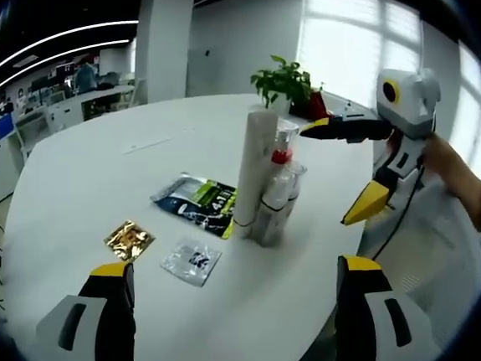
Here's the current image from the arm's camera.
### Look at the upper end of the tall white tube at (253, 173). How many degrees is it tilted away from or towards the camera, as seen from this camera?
towards by 34 degrees

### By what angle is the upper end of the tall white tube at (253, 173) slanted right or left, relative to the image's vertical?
right by 12 degrees

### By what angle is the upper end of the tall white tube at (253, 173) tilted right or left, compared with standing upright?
right by 1 degree

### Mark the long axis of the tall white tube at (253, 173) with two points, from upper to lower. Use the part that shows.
(266, 110) and (238, 236)

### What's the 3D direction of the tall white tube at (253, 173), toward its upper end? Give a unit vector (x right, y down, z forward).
x=0.15, y=-0.83, z=-0.53

